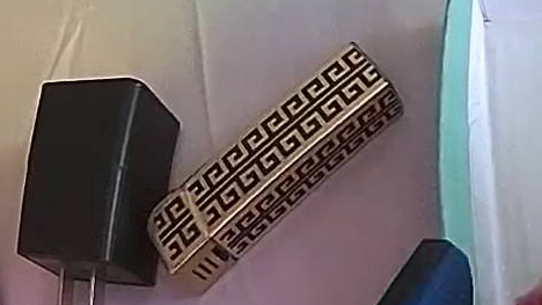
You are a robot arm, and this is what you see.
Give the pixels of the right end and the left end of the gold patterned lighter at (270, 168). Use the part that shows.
(384, 76) and (162, 264)
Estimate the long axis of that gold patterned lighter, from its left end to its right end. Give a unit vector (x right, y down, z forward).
[0.79, -0.61, -0.03]
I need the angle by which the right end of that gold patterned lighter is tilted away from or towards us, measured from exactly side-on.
2 degrees towards
